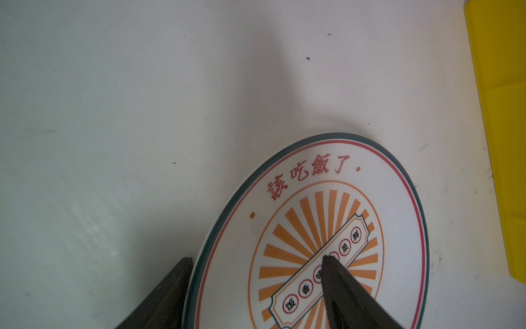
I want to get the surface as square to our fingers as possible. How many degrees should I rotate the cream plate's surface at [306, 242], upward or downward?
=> turn it downward by 25 deg
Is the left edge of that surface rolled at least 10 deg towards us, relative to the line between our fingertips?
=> yep
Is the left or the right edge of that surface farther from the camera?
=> the right edge
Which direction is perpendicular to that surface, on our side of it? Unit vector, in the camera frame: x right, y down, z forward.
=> x=0.41, y=0.04, z=-0.91
